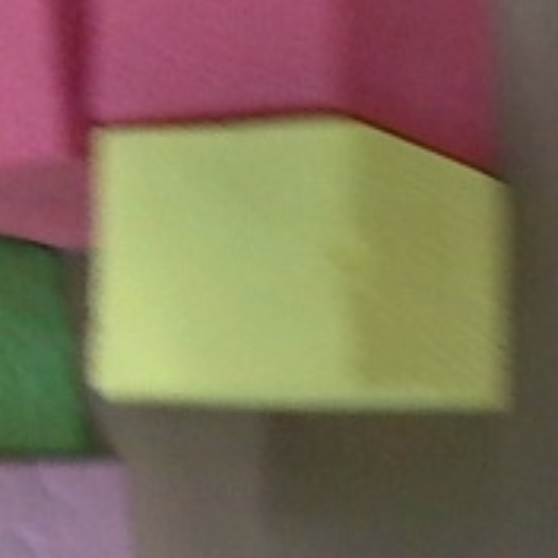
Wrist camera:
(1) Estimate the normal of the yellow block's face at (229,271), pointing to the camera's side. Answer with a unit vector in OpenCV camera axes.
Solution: [-0.61, -0.17, -0.77]
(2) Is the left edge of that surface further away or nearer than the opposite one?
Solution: further away
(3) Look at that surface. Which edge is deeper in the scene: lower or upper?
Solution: the upper edge
